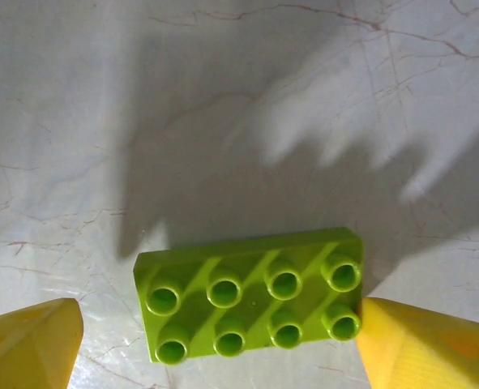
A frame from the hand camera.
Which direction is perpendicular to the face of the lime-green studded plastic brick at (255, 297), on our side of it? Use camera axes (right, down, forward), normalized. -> (0.10, 0.17, -0.98)
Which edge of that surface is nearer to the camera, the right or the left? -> left
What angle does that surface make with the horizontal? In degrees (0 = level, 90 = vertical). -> 5°
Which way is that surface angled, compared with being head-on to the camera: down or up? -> down
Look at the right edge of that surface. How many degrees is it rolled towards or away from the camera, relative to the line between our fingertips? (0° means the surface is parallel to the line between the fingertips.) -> 1° away
